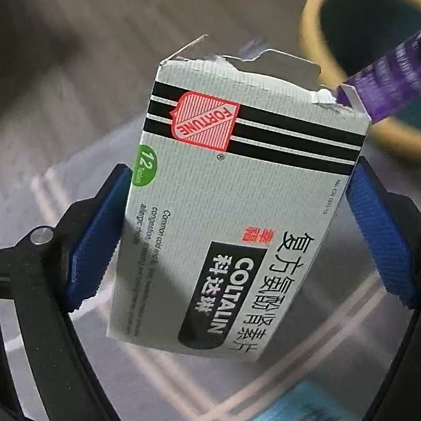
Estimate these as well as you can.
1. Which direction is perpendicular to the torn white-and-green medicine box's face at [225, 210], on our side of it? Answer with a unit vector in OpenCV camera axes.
[0.02, 0.50, -0.87]
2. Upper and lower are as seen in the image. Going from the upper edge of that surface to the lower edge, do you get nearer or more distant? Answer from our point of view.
More distant
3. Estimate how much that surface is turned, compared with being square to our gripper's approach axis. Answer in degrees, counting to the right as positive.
6
